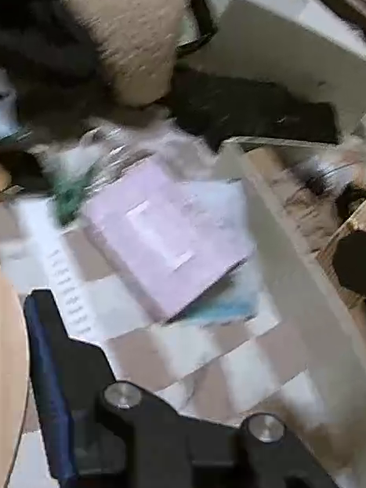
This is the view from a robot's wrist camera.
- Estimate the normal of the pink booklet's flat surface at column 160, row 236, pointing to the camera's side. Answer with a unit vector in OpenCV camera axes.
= x=0.13, y=-0.39, z=-0.91
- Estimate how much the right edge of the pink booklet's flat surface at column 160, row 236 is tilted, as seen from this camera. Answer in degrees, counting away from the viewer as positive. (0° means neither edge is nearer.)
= 5
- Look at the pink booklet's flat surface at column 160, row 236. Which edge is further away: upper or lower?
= the upper edge
